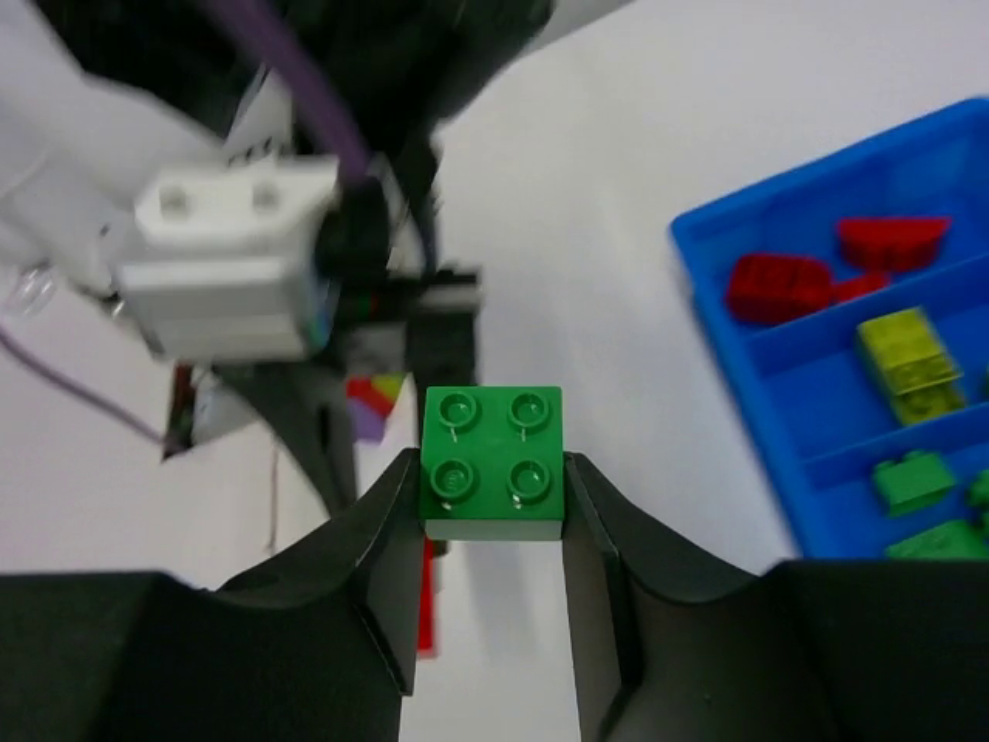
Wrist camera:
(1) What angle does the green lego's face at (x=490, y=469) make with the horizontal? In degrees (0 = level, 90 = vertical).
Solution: 22 deg
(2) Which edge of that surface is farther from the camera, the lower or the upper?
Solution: the upper edge
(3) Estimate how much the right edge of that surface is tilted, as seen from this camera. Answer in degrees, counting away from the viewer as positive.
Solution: -1
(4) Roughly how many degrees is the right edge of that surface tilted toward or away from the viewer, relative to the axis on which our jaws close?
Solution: 0 deg
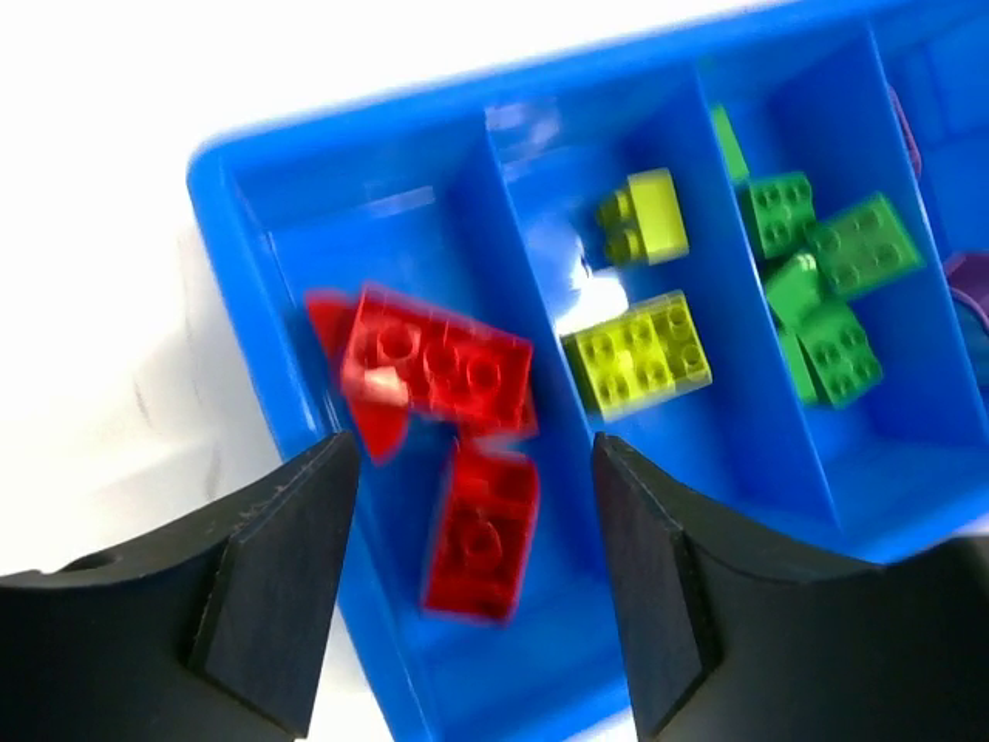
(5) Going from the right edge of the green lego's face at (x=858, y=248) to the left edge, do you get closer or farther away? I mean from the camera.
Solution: farther away
